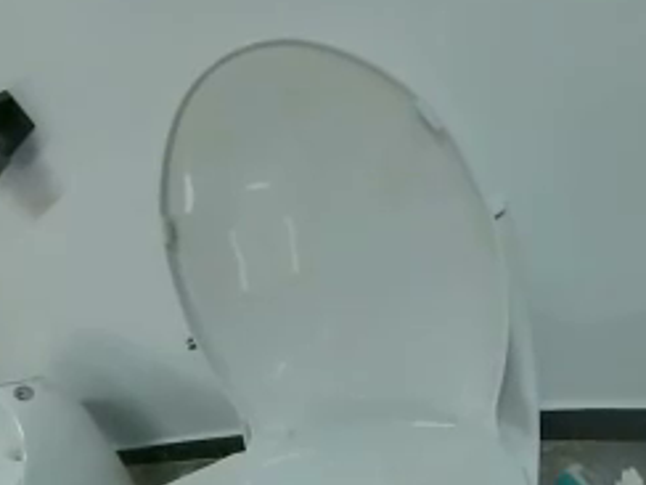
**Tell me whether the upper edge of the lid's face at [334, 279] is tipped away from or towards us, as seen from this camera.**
Towards.

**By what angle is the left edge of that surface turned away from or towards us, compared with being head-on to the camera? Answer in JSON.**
{"direction": "away", "degrees": 16}

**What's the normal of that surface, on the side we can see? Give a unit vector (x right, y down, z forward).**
[-0.30, 0.18, -0.94]

